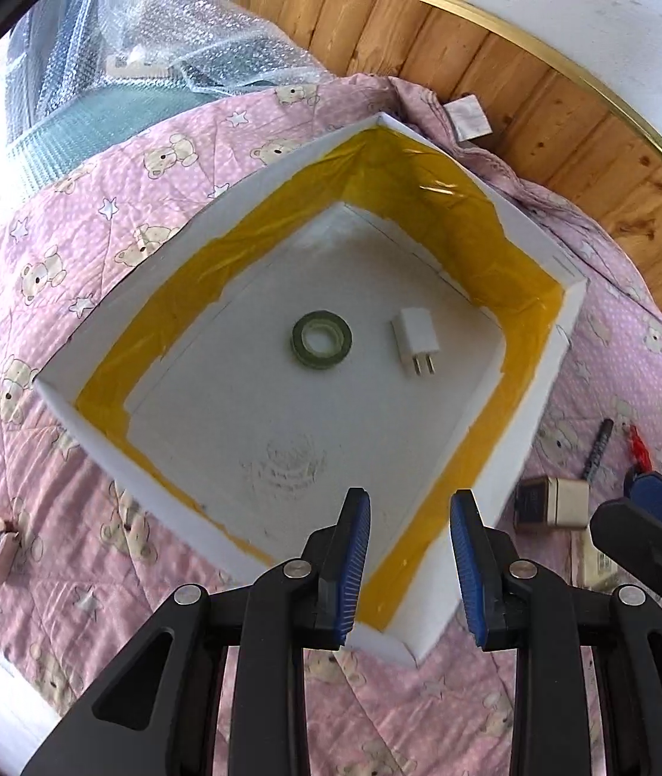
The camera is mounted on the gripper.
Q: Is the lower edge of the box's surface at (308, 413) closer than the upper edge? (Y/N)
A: Y
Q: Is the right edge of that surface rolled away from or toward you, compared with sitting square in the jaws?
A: Away
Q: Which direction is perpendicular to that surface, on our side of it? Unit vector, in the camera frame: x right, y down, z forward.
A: [0.17, -0.30, -0.94]
